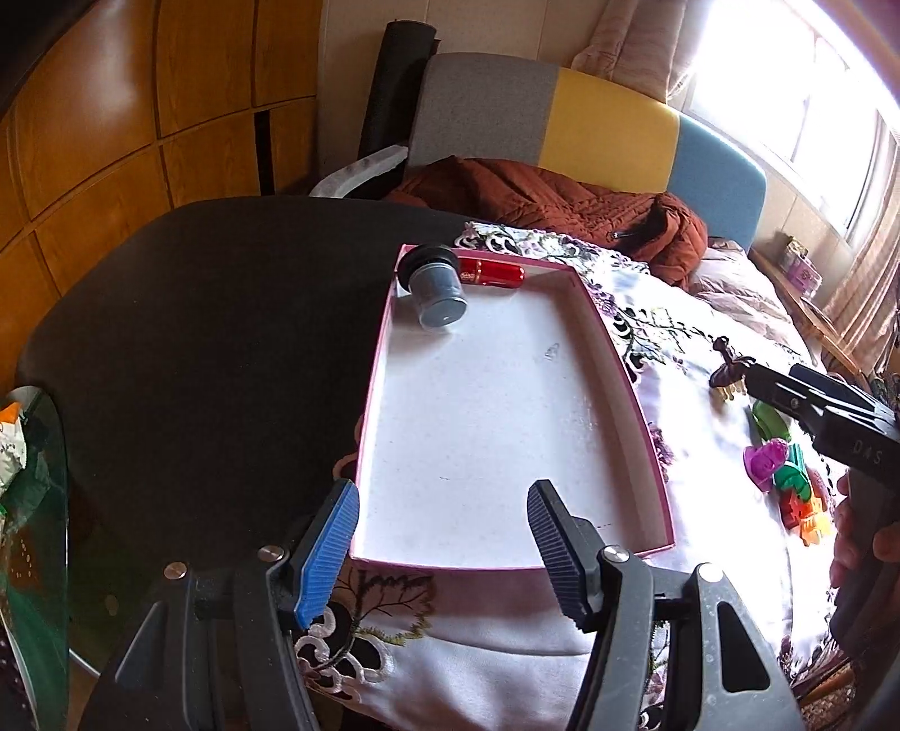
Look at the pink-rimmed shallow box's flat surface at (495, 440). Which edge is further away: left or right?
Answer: the right edge
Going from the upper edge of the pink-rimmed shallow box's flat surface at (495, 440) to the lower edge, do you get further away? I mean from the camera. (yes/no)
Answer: no
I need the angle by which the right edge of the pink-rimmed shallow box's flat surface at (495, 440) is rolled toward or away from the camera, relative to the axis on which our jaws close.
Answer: away from the camera by 5 deg
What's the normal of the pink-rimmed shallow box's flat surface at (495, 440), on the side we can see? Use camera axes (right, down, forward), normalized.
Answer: (0.11, -0.68, -0.73)
